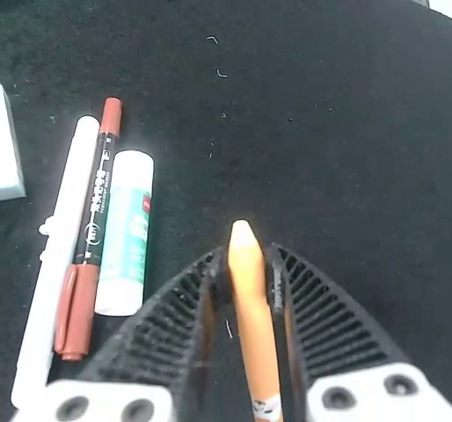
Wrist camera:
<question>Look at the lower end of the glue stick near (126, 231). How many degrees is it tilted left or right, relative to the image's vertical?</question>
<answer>left by 4 deg</answer>
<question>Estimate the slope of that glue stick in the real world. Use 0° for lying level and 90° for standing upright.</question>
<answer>0 deg</answer>
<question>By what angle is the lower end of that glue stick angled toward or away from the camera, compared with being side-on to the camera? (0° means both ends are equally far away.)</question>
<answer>toward by 23 deg</answer>
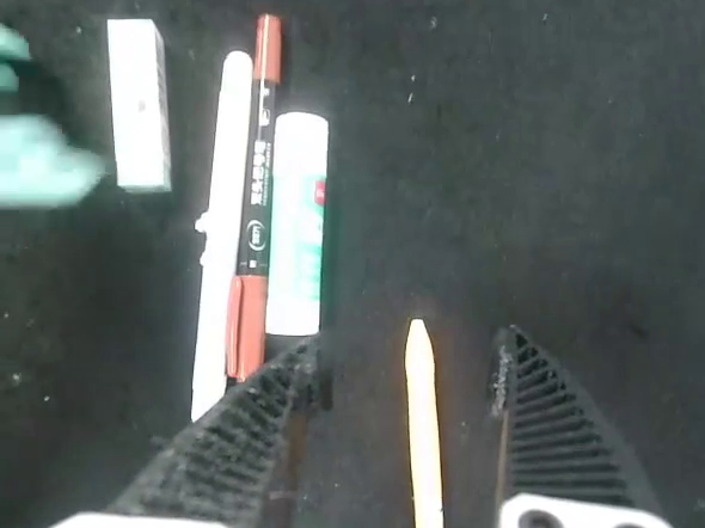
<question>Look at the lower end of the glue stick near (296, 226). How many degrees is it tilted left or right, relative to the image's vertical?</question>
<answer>left by 3 deg</answer>
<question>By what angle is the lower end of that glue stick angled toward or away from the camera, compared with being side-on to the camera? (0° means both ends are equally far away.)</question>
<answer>toward by 9 deg</answer>
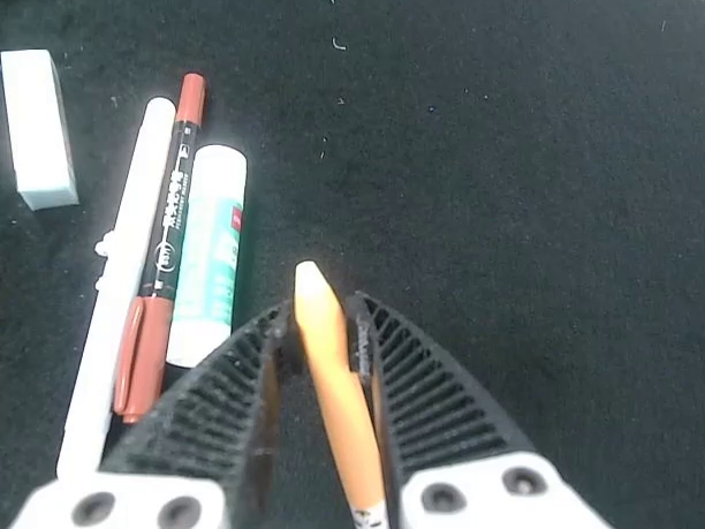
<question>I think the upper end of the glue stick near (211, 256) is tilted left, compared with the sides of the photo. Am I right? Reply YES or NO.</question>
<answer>NO</answer>
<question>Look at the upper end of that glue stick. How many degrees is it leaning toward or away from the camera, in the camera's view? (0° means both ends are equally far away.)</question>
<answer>away by 24 deg</answer>
